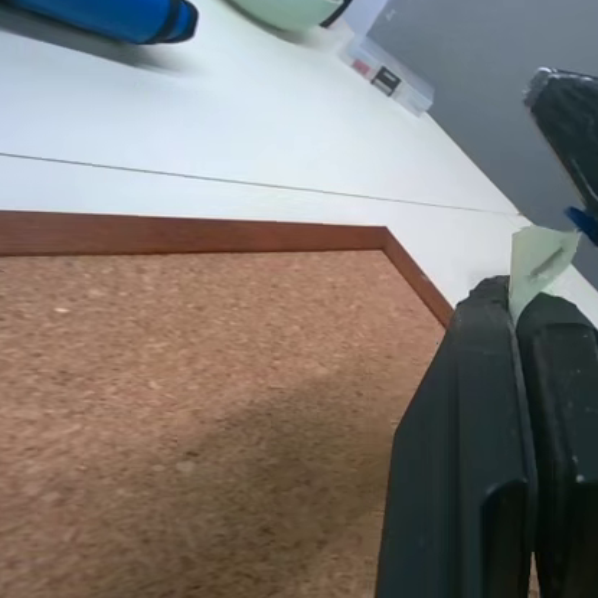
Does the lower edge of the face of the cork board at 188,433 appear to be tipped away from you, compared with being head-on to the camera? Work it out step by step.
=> Normal (right, down, forward): (0.50, -0.67, -0.55)
Result: No
